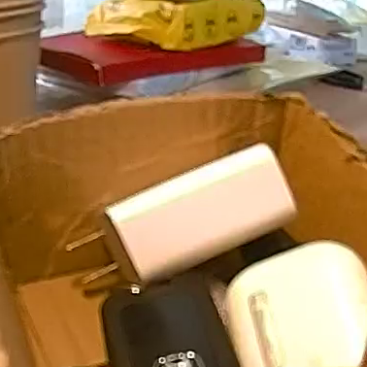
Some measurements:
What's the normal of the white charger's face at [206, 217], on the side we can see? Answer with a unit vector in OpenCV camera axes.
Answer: [0.20, -0.09, -0.98]
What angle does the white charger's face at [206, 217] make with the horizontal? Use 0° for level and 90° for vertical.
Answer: 60 degrees.
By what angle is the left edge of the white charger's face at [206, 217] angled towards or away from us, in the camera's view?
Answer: 14 degrees towards.
